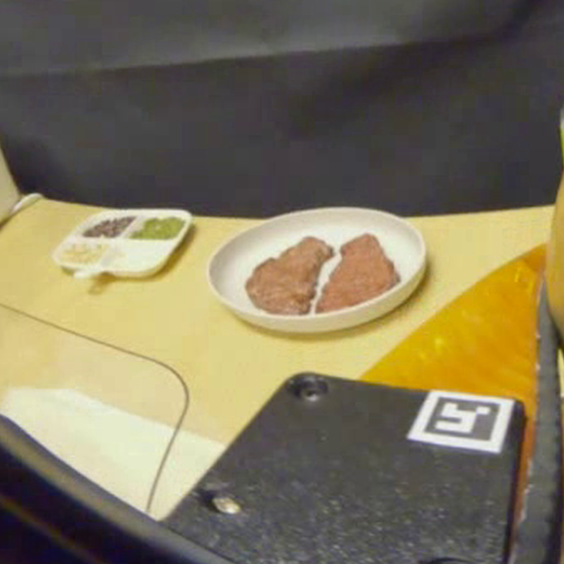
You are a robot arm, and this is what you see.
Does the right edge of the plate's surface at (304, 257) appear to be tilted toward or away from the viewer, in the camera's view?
Toward
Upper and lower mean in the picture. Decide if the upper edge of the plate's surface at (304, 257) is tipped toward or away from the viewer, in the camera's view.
Away
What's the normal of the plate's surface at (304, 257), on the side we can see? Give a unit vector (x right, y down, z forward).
(-0.29, -0.79, -0.54)
